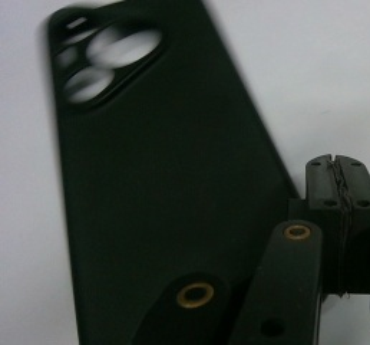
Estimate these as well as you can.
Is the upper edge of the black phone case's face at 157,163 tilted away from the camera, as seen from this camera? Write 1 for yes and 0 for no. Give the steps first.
Normal (right, down, forward): [-0.30, -0.38, -0.88]
Result: 1
